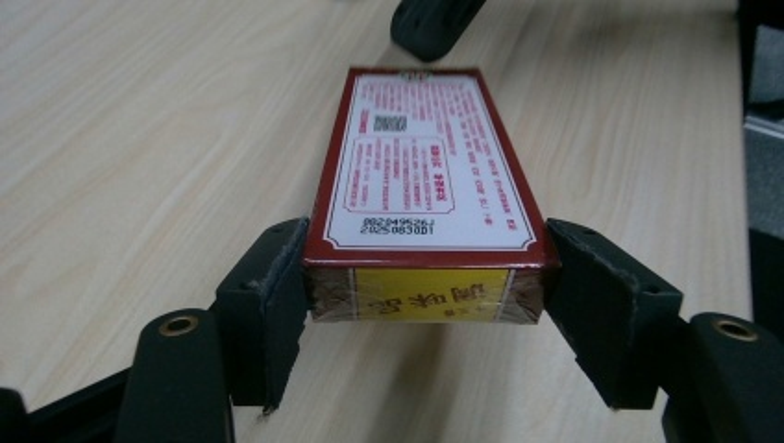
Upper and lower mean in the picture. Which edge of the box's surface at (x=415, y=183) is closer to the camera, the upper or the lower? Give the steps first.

Normal (right, down, forward): x=-0.01, y=-0.77, z=-0.64
Result: lower

